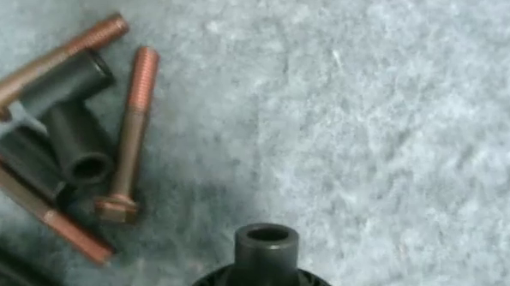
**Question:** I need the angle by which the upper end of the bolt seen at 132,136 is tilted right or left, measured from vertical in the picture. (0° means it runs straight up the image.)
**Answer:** 12 deg right

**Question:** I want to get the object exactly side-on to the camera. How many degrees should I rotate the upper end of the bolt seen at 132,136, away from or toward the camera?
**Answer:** Turn it 15 deg toward the camera

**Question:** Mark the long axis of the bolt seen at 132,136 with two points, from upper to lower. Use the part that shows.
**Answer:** 150,47 and 115,222

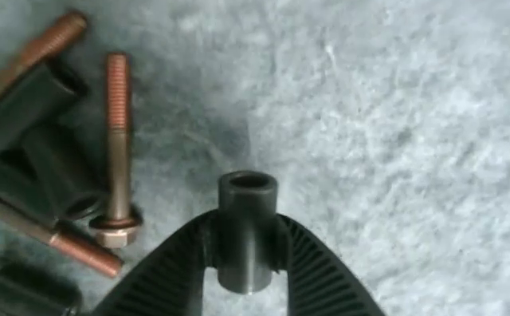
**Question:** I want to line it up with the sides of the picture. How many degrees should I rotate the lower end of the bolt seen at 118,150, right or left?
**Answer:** Turn it 1 deg left

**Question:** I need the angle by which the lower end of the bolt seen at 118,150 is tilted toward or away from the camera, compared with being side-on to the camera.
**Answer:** 10 deg away

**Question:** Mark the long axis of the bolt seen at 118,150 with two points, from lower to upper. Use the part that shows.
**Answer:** 119,247 and 117,53

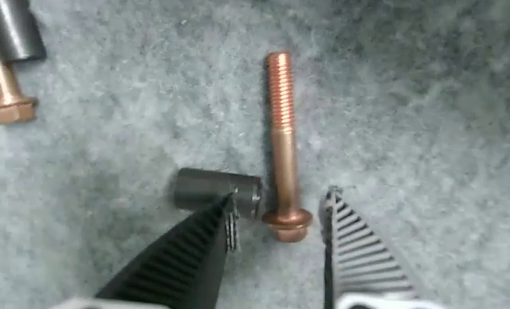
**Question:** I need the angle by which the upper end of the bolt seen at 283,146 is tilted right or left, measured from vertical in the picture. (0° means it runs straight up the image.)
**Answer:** 3 deg left

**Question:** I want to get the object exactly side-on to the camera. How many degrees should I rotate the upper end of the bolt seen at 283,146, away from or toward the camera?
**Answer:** Turn it 12 deg away from the camera

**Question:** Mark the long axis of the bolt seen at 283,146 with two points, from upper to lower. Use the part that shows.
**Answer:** 278,52 and 289,241

